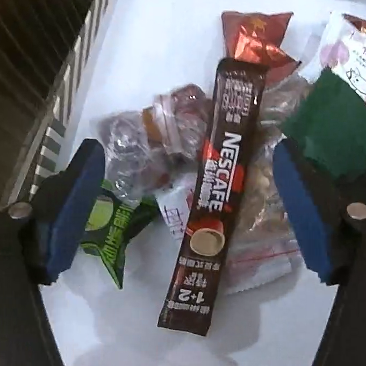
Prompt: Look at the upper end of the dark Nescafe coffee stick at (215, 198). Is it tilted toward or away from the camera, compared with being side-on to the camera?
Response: toward the camera

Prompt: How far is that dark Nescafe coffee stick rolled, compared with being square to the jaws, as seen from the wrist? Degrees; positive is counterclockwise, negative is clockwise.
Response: -15

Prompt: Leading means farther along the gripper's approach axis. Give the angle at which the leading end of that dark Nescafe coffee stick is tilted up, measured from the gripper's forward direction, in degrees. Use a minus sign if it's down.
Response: 59

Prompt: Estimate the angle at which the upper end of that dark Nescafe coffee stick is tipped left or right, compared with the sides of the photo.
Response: 14 degrees right

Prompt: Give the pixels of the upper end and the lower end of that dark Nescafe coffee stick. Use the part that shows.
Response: (245, 61) and (178, 331)

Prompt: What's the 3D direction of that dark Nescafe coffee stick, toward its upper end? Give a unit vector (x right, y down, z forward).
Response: x=0.23, y=-0.97, z=-0.11

